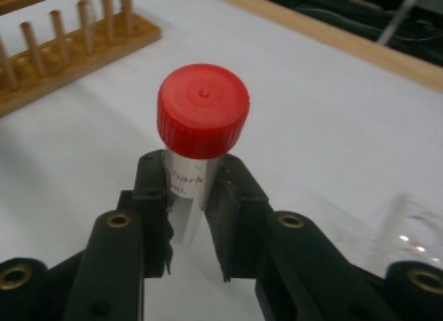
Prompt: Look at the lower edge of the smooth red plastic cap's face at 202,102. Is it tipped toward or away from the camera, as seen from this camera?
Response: toward

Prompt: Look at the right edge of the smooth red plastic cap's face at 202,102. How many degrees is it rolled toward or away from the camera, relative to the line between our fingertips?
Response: 0°

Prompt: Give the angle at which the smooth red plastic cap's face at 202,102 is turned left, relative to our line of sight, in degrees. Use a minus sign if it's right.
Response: -10

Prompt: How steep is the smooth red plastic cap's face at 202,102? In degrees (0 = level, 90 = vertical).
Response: 12°

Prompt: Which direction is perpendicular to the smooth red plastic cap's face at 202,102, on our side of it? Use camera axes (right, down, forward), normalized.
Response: x=0.20, y=-0.42, z=-0.88

